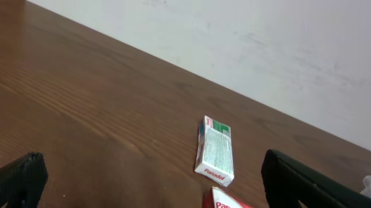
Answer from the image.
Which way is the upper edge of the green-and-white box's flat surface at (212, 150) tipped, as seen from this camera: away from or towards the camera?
away
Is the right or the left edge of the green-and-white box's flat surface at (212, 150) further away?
right
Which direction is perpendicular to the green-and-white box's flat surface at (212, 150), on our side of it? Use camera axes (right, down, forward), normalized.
(0.39, -0.78, -0.50)
